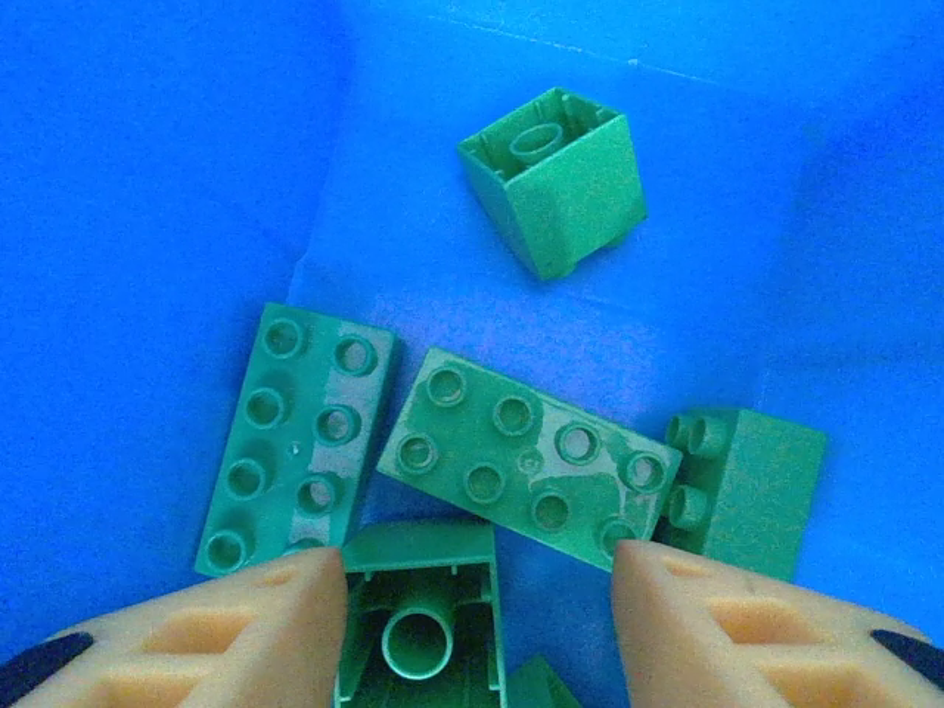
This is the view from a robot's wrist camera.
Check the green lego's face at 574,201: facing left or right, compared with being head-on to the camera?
Right
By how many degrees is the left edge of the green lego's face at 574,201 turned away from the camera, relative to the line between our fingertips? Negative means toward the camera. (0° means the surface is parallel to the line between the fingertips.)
-19
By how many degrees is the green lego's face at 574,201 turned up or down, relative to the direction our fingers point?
12 degrees down
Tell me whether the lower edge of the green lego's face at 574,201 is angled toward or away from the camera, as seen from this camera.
Away from the camera
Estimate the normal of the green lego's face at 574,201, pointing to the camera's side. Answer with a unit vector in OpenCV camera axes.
(0.33, 0.57, -0.75)
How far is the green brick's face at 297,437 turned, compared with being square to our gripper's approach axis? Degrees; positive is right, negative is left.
5
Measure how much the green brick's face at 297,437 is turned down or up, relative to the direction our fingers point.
29 degrees up
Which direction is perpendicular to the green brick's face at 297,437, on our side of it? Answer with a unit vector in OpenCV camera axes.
(0.06, -0.06, -1.00)
